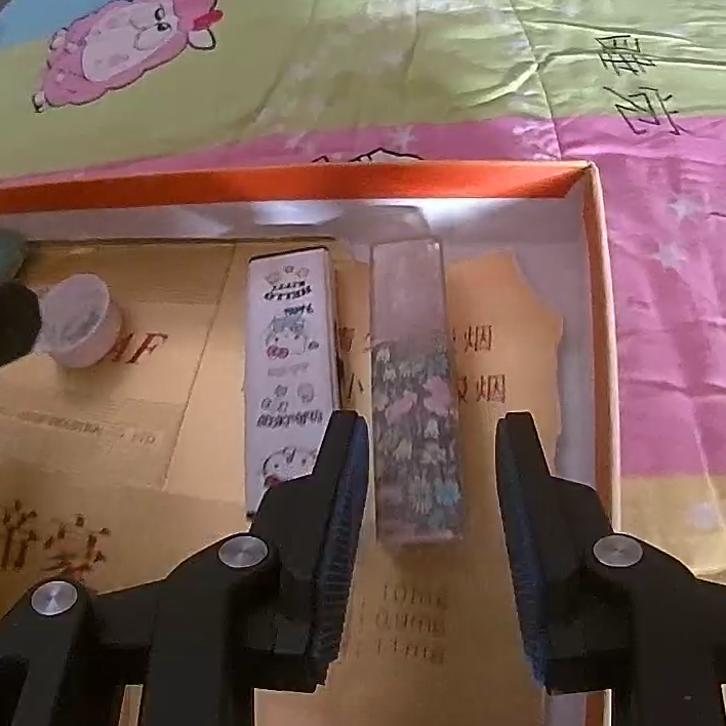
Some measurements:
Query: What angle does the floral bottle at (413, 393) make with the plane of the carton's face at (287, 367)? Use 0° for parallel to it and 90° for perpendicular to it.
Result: 0°
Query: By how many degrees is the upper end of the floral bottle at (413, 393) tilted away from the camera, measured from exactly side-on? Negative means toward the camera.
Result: 28
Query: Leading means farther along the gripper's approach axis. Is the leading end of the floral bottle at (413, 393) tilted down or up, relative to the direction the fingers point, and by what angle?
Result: 38° up
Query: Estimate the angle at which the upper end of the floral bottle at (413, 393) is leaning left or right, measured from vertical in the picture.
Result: 4° left
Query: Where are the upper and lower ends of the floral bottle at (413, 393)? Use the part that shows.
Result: (402, 239) and (426, 545)
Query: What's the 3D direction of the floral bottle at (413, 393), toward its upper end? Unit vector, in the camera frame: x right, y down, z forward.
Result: [-0.02, -0.88, 0.48]
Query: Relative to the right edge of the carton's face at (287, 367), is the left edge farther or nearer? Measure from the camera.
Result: Farther
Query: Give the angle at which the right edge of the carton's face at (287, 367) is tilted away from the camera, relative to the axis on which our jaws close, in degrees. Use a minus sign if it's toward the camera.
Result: -6
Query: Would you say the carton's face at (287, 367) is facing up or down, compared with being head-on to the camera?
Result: Up
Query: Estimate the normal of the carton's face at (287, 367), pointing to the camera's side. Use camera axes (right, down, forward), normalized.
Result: [-0.20, -0.47, -0.86]
